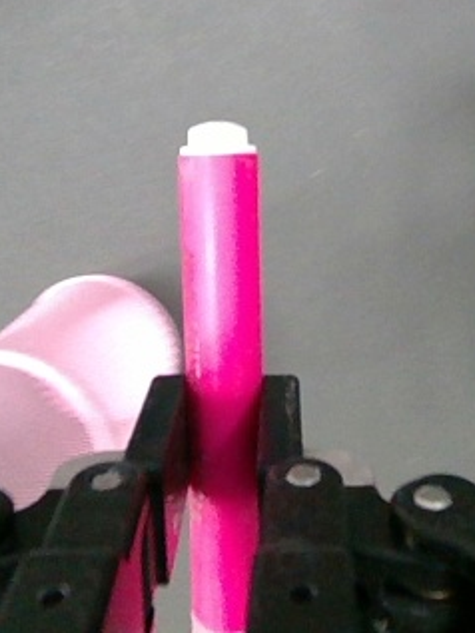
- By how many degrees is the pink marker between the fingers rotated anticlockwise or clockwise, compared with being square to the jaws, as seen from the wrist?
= Clockwise by 1 degree
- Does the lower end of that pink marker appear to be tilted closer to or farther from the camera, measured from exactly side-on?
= Farther from the camera
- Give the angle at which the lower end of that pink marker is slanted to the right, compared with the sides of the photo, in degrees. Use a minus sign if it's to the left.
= 0
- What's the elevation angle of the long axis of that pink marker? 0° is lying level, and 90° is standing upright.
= 13 degrees
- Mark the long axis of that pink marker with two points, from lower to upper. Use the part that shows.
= (222, 632) and (222, 122)
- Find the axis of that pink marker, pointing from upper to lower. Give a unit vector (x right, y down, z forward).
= [0.00, 0.98, 0.18]
